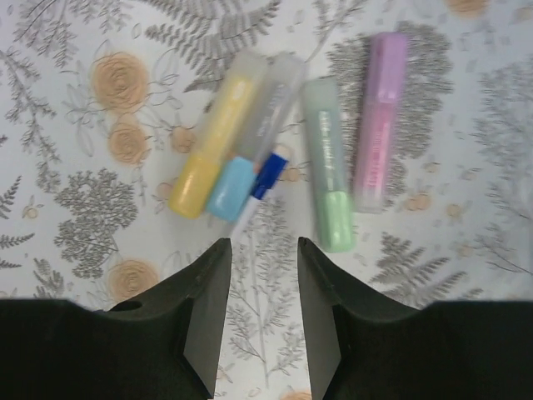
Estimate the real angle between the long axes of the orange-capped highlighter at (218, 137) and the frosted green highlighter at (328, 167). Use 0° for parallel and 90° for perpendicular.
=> 34°
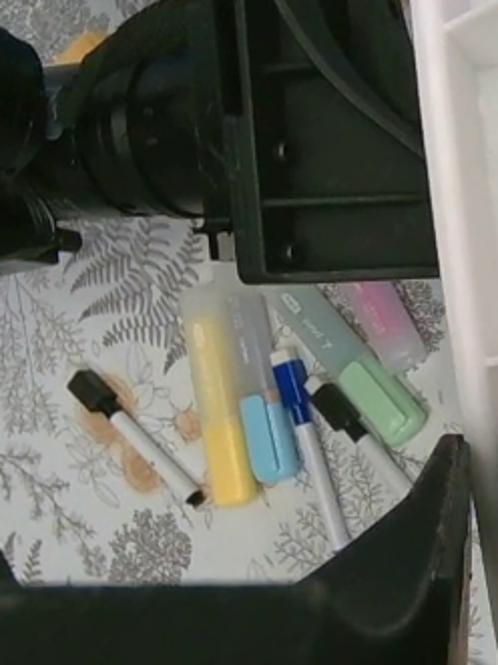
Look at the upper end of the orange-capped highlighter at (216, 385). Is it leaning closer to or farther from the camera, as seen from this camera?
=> Farther from the camera
